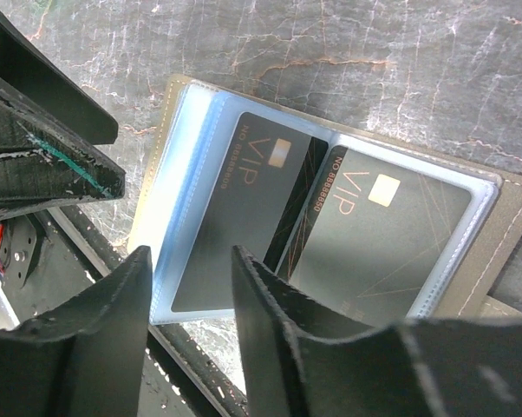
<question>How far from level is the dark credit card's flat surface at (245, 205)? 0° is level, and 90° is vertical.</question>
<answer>75°</answer>
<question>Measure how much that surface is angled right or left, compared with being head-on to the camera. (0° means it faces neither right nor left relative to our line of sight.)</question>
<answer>39° right</answer>
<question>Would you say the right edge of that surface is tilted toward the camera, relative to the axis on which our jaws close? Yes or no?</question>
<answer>no</answer>
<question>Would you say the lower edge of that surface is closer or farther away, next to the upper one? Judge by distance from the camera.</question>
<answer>farther away</answer>
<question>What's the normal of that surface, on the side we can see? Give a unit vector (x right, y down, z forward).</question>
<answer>(0.61, 0.38, -0.69)</answer>
